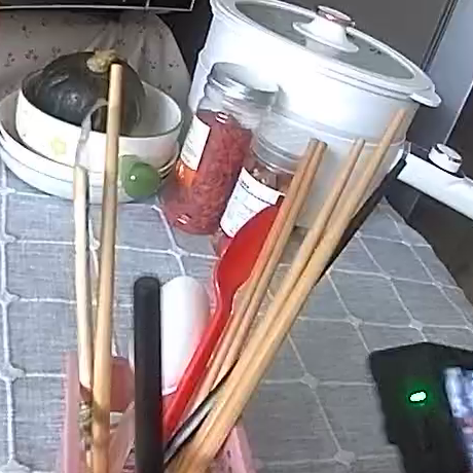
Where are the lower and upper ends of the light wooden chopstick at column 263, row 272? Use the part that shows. column 204, row 404 and column 319, row 140
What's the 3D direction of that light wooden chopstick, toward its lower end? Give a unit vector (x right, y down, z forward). [-0.40, 0.90, -0.17]
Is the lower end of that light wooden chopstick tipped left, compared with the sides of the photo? Yes
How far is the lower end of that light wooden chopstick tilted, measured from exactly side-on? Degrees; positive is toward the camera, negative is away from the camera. 8
